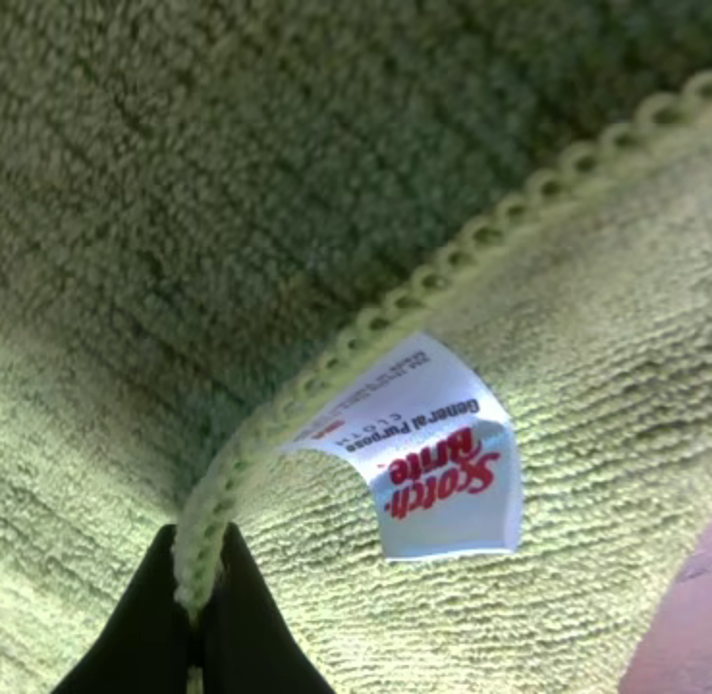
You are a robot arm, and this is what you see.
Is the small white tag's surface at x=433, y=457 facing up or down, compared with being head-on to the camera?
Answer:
Down
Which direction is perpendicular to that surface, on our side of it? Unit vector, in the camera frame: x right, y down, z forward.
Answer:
[0.01, 0.52, -0.85]
